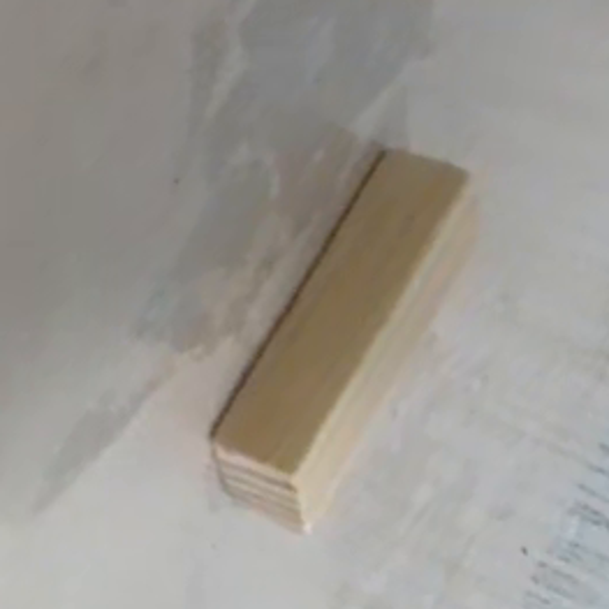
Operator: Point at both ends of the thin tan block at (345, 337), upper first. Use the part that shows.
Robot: (444, 161) and (250, 506)
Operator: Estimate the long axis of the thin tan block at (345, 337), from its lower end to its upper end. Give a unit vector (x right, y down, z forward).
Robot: [0.44, -0.83, 0.33]
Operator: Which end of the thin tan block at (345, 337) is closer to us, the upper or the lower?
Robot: Lower
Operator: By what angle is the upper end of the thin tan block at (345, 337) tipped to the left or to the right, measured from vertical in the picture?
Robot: Right by 29°
